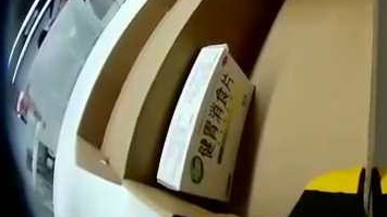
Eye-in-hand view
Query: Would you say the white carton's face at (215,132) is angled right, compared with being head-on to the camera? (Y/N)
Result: Y
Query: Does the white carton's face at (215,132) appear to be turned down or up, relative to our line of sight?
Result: Down
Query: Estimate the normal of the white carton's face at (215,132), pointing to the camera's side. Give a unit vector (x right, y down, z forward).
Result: x=0.72, y=0.08, z=-0.69
